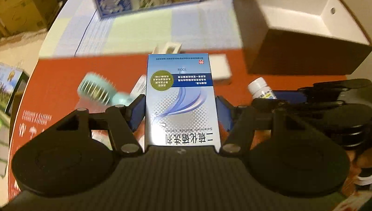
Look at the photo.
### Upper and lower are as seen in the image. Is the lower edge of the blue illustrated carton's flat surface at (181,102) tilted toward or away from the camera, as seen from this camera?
Toward.

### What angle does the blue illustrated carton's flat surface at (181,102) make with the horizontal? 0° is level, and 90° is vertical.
4°.

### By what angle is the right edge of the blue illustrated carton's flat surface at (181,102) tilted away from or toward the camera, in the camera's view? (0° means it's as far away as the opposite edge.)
Away by 1°.

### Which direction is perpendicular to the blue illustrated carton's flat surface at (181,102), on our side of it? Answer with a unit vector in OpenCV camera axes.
x=0.04, y=-0.31, z=-0.95

